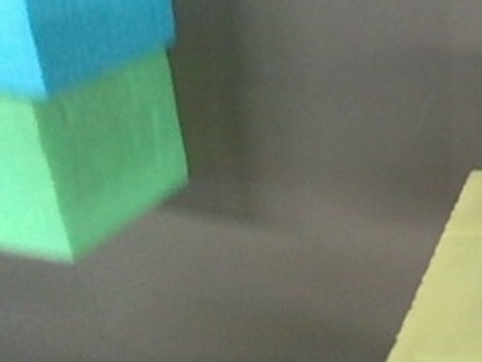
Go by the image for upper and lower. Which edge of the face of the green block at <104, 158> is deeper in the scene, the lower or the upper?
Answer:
Lower
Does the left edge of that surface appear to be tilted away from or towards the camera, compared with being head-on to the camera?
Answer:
Towards
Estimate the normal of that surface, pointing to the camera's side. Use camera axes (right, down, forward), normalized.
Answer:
[0.83, 0.13, -0.54]
